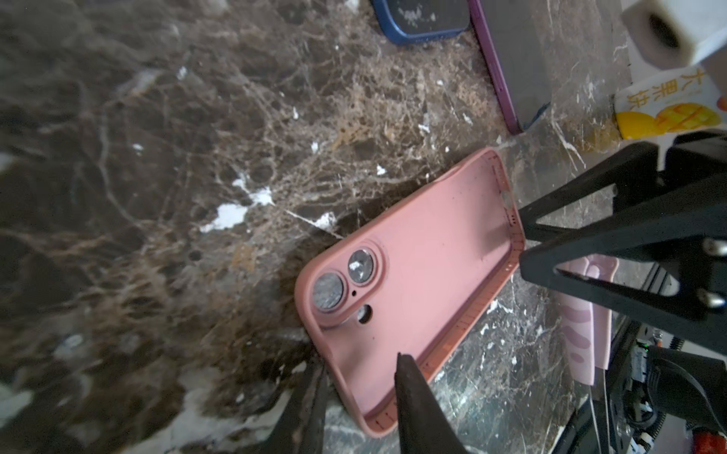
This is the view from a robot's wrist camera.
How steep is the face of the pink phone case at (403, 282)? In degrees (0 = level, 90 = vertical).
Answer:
0°
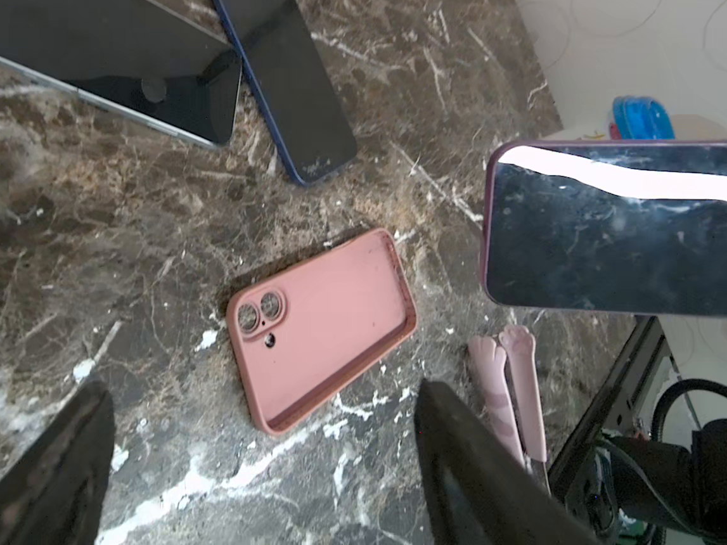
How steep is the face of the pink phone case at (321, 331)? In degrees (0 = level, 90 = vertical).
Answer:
1°
